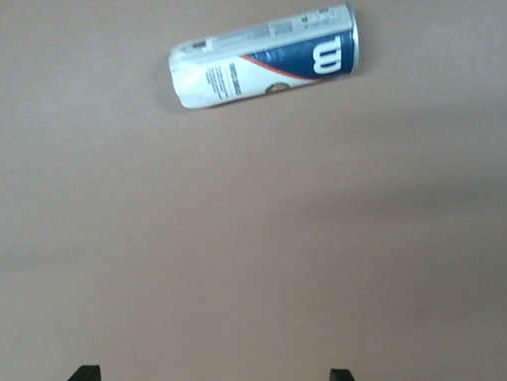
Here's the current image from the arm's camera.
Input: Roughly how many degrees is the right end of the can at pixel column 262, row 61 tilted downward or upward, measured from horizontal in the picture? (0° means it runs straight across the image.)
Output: 14° up
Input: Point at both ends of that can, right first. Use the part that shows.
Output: column 358, row 36 and column 173, row 84
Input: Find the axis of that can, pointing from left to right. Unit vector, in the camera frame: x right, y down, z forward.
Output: x=0.98, y=-0.20, z=-0.08
